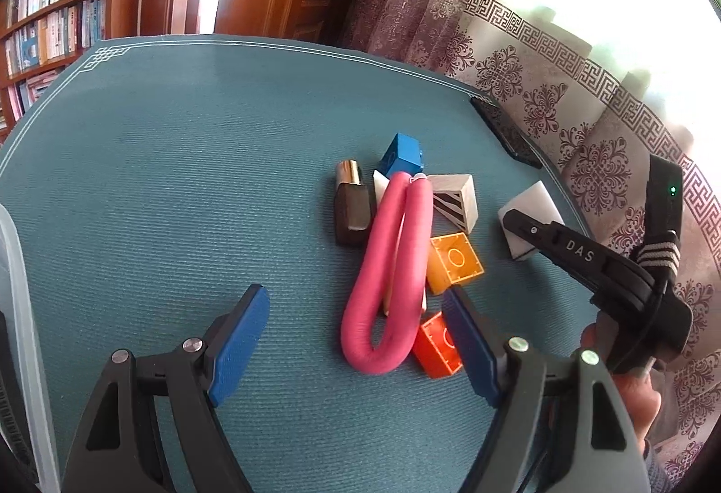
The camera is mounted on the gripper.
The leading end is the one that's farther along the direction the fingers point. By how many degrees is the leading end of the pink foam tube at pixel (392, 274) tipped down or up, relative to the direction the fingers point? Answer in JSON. {"direction": "up", "degrees": 50}
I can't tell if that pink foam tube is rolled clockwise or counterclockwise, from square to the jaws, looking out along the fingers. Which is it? Clockwise.
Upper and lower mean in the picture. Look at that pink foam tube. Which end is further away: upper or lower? The upper end.
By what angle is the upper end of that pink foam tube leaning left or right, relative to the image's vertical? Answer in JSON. {"direction": "right", "degrees": 11}
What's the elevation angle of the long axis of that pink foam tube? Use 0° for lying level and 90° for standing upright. 17°.
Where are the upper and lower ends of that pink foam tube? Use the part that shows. (410, 173) and (371, 374)
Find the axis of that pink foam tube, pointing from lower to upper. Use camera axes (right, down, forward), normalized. (0.22, -0.93, 0.31)
